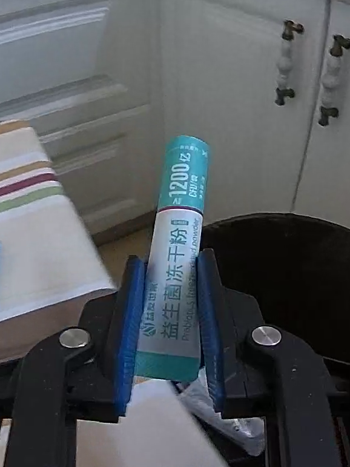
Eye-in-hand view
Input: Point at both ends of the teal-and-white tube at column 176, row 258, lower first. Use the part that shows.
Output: column 162, row 379 and column 188, row 136
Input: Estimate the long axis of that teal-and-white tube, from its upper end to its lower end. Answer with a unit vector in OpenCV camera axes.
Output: (-0.10, 0.93, -0.36)
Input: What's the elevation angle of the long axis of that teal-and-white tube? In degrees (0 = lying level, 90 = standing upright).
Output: 23 degrees
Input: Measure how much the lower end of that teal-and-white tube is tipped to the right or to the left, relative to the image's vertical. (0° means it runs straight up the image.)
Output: To the left by 6 degrees
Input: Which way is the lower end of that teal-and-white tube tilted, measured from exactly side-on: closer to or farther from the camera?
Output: Closer to the camera
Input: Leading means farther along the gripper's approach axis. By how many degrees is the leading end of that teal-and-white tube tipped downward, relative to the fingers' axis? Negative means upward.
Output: -45
